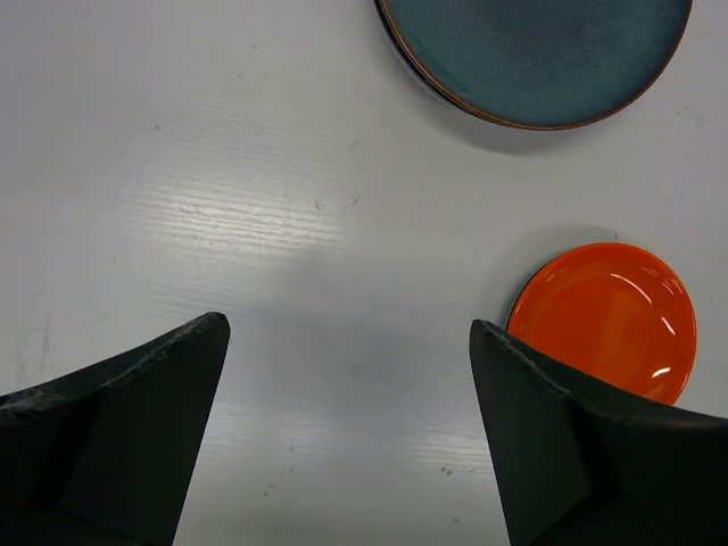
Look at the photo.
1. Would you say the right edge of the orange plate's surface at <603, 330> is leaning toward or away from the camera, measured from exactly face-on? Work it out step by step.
Normal (right, down, forward): (0.12, 0.05, -0.99)
Result: away
